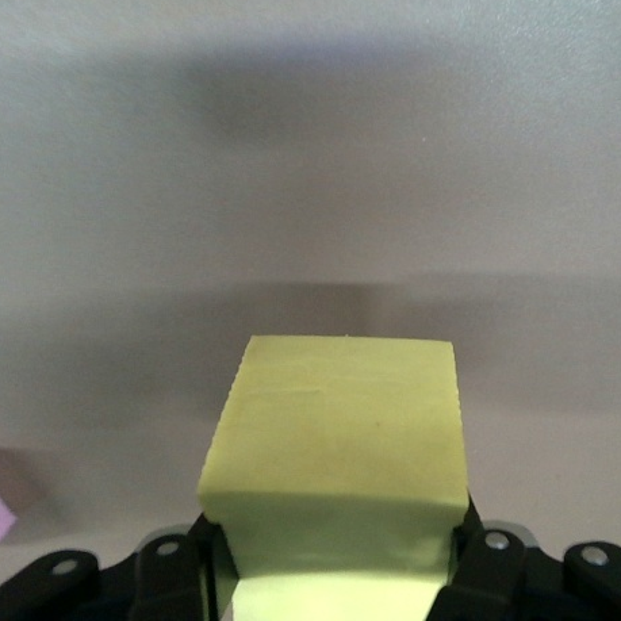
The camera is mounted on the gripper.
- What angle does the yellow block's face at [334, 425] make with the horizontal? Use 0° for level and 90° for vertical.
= 84 degrees.
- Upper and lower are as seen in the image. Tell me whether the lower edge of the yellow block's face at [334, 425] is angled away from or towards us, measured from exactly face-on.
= Towards.
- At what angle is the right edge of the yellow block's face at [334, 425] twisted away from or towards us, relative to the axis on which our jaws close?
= 0 degrees.
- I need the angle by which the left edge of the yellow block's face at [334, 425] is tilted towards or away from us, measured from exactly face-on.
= Away by 4 degrees.
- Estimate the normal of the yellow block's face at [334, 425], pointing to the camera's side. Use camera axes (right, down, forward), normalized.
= x=-0.08, y=-0.82, z=-0.56
